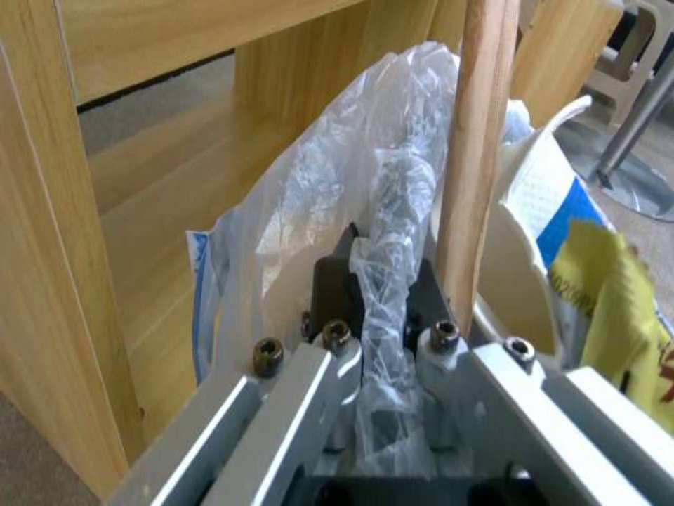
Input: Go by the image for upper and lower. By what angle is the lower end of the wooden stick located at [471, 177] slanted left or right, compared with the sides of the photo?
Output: 8 degrees left
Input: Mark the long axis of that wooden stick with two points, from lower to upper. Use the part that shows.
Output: [449, 331] and [496, 0]
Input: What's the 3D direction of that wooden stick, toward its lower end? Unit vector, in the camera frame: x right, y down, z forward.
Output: x=-0.10, y=0.97, z=0.24
